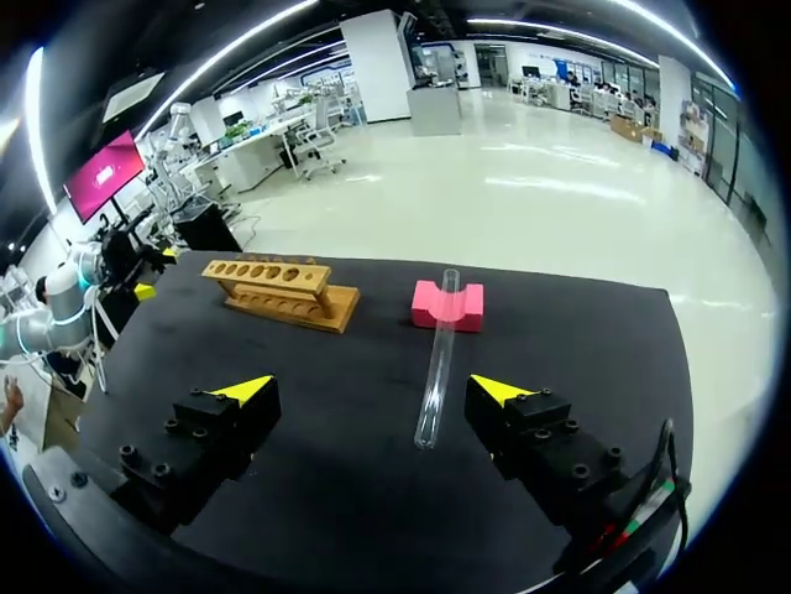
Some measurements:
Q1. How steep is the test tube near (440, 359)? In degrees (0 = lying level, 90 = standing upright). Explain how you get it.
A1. Ends: upper (451, 268); lower (423, 449)
Axis, lower to upper (right, down, forward): [0.20, -0.85, 0.48]
Up: [-0.15, -0.65, -0.74]
Result: 10°.

